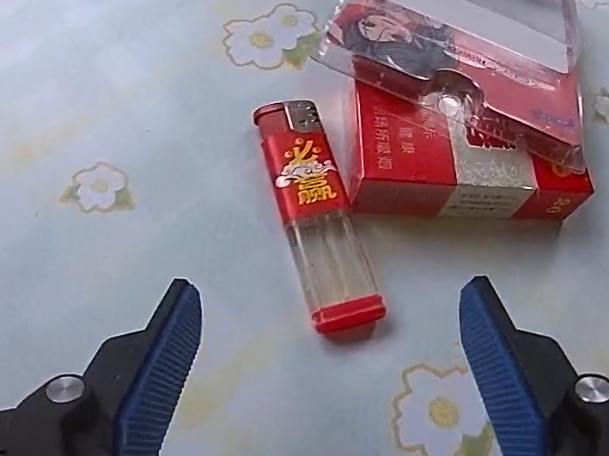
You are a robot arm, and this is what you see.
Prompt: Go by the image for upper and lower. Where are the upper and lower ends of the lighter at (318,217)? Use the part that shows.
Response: (285,99) and (353,334)

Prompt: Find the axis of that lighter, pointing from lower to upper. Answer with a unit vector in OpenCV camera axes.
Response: x=-0.24, y=-0.90, z=0.37

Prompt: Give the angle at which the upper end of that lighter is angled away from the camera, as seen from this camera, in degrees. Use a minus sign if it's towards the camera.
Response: 24

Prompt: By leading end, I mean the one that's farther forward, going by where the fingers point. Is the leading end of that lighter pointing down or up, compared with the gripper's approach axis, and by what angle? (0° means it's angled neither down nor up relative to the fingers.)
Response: Up by 44 degrees

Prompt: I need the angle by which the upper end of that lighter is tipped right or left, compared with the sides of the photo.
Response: Left by 16 degrees

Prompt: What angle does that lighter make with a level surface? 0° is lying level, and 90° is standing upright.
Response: 1 degree

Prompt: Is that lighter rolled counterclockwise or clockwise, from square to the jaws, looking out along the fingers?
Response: Counterclockwise

